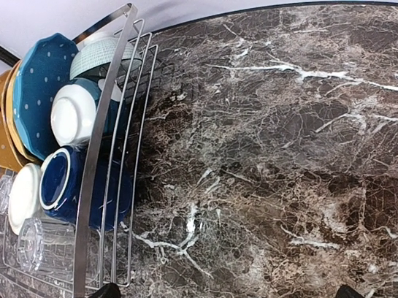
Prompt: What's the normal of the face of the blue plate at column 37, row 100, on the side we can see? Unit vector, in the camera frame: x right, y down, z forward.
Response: x=0.96, y=0.06, z=-0.29

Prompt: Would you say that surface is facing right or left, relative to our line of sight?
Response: Right.

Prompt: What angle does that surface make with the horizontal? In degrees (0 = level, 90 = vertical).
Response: 77 deg.

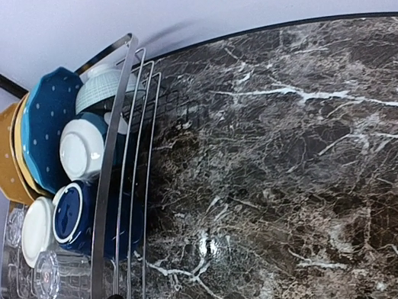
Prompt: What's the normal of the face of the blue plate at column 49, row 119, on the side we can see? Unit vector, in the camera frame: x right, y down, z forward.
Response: x=0.97, y=-0.03, z=-0.22

